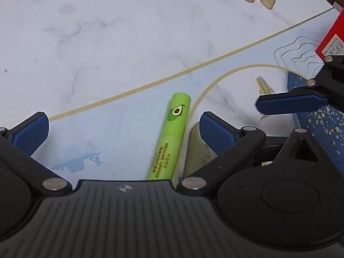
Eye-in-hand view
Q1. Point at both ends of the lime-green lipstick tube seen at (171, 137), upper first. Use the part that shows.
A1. (181, 92) and (159, 182)

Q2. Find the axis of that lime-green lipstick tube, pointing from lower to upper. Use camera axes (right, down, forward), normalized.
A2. [0.20, -0.85, 0.49]

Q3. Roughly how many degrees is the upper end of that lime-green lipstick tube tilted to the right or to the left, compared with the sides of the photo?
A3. 14° to the right.

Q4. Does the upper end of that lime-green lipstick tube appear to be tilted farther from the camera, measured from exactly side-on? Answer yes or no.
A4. Yes.

